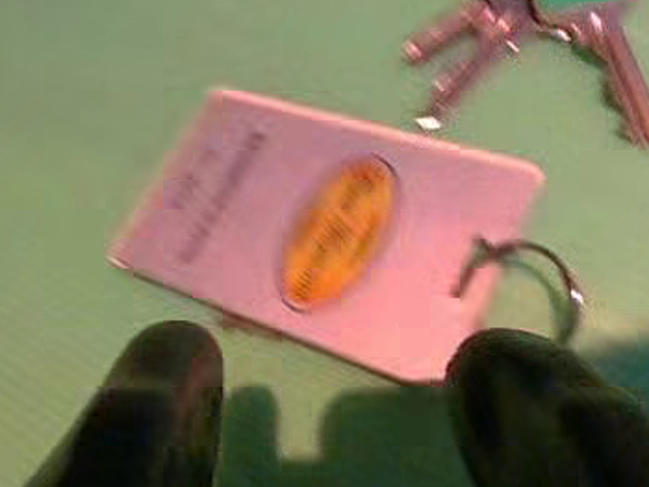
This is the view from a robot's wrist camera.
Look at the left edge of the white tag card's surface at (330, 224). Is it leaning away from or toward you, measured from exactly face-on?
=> Away
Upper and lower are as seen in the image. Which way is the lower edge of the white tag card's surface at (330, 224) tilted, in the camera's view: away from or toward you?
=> Toward
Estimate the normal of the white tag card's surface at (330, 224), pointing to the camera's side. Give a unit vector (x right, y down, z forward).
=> x=-0.30, y=-0.46, z=-0.83
